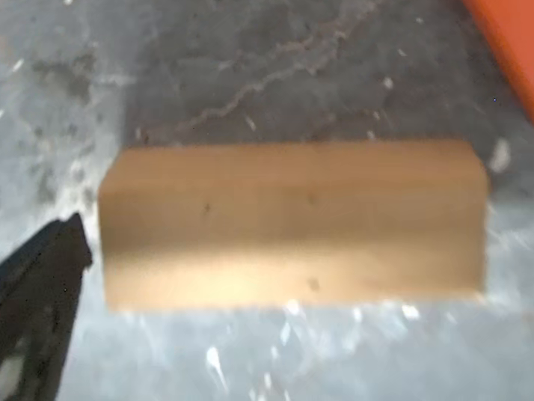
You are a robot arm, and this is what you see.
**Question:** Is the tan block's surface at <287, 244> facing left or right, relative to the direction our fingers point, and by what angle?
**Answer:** Right by 1 deg.

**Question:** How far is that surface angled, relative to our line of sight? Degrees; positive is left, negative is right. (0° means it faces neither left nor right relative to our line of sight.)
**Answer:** 2

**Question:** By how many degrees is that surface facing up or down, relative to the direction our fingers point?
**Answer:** Up by 17 deg.

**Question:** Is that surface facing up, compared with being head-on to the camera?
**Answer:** Nope.

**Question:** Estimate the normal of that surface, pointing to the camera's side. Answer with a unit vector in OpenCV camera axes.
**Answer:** [-0.06, 0.55, -0.83]

